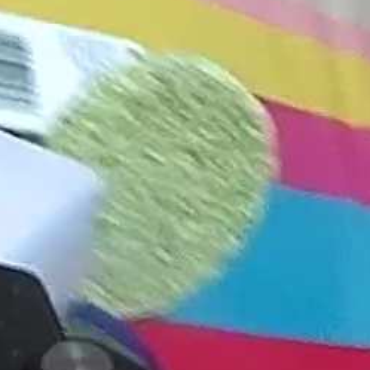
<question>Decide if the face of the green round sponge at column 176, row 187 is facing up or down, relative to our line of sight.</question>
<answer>Down</answer>
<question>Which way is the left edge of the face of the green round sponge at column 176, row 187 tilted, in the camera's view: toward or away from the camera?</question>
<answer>Toward</answer>
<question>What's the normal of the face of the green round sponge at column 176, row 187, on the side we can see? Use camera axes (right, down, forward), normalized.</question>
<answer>[0.57, 0.44, -0.69]</answer>
